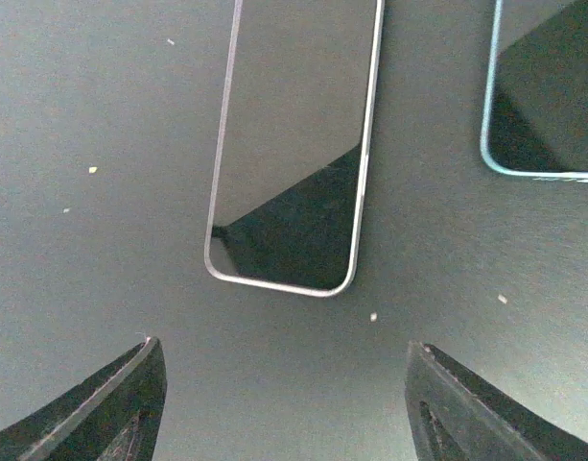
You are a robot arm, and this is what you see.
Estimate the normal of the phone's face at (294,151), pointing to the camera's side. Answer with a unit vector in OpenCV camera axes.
[-0.38, -0.11, -0.92]
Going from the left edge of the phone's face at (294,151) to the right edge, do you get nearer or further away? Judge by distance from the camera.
Nearer
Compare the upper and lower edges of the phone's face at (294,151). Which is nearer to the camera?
The lower edge
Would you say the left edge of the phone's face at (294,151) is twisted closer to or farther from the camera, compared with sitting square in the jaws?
Farther from the camera
